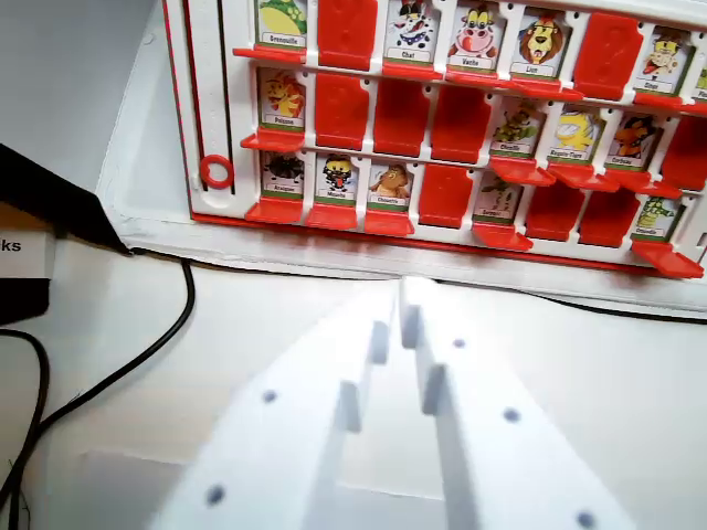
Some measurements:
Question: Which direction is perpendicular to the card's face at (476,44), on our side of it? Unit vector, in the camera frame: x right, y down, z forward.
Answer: (-0.05, 0.54, -0.84)

